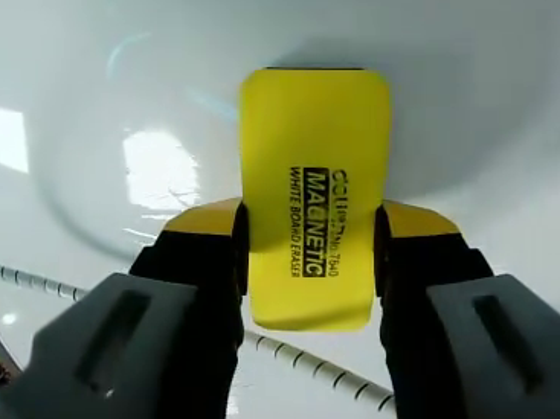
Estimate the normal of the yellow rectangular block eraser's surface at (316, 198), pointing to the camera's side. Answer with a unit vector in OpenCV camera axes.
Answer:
x=-0.10, y=0.35, z=-0.93
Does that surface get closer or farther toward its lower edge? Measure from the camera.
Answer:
Farther
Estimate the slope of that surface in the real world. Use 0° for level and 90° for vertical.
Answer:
4 deg
